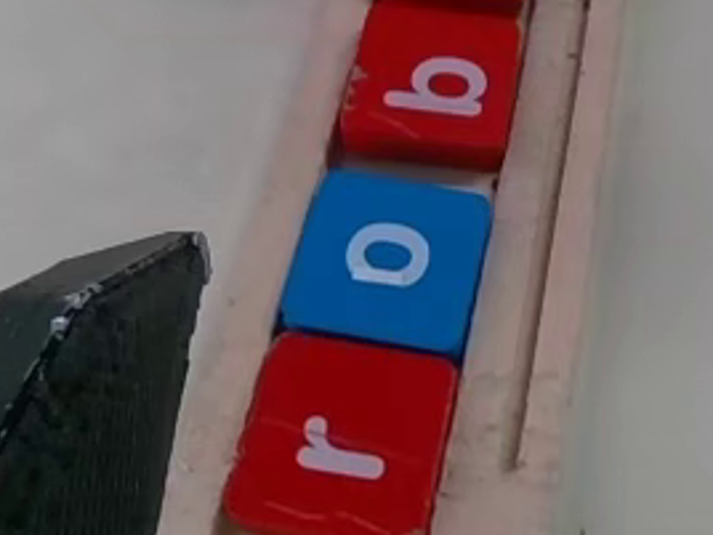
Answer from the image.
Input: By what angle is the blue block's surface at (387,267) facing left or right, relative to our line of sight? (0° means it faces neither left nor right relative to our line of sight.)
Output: 3° left.
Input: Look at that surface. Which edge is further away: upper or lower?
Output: Upper.
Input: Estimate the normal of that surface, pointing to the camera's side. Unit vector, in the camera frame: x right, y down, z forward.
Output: (-0.07, -0.50, -0.86)
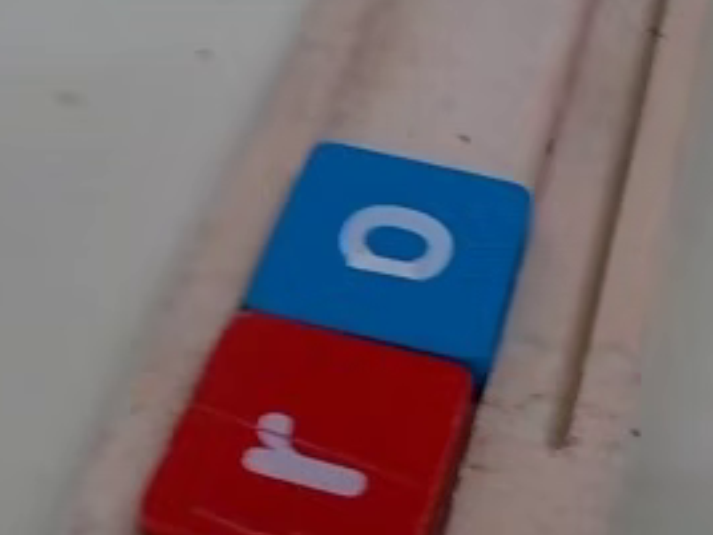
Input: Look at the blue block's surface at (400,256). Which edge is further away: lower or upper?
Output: Upper.
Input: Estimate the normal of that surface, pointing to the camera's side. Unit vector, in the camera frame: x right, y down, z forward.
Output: (0.01, -0.66, -0.75)
